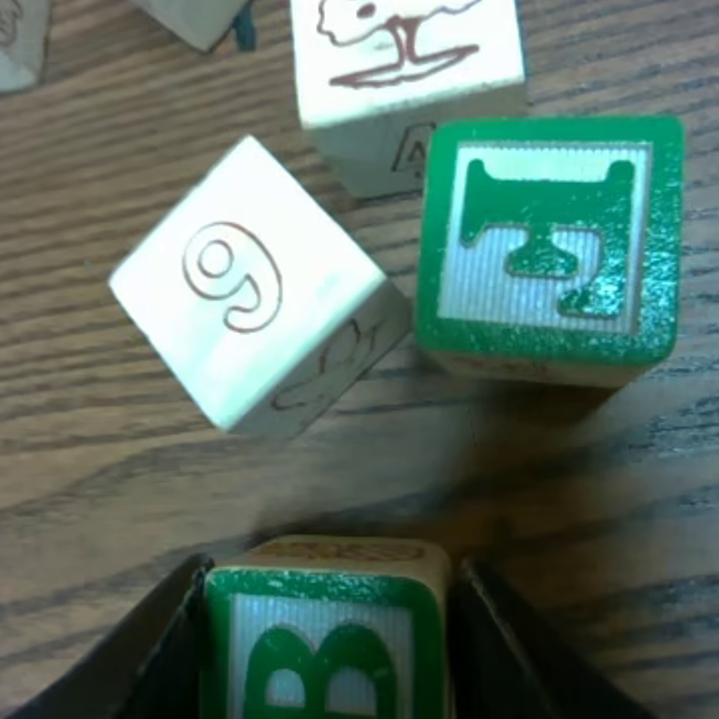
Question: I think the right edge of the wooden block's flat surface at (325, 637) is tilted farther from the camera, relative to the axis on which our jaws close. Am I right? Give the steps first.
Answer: Normal (right, down, forward): [-0.20, -0.10, -0.98]
Line between the fingertips: [1.00, 0.01, 0.03]
Result: No

